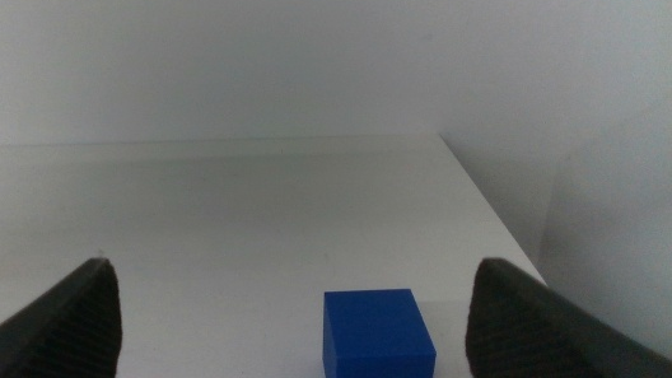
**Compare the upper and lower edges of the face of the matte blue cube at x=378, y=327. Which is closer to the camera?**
Lower

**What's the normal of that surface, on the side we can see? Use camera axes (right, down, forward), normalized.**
(0.04, -0.88, -0.48)

